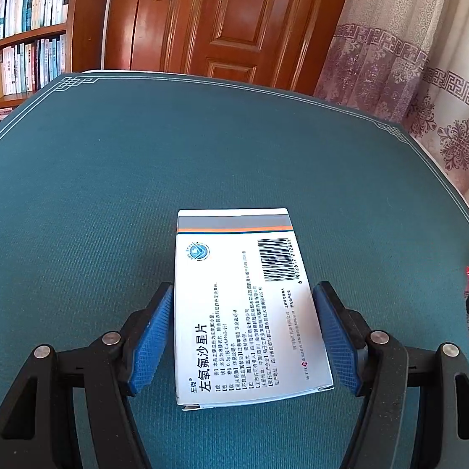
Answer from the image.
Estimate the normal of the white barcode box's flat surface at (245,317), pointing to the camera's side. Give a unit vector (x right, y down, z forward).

(0.09, -0.56, -0.82)

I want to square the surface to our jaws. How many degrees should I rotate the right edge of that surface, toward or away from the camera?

Turn it 7° toward the camera.

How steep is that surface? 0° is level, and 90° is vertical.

7°.

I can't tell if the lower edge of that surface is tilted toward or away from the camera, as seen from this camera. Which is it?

Toward.

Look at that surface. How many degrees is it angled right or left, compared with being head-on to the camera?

7° right.

